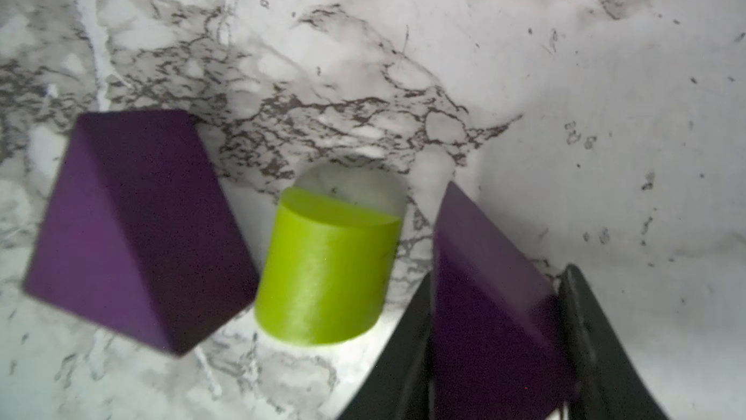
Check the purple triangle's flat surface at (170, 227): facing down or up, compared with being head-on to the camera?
Up

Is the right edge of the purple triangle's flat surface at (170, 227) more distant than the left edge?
Yes

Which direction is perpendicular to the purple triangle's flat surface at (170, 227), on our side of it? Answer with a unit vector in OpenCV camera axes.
x=0.78, y=-0.39, z=-0.49

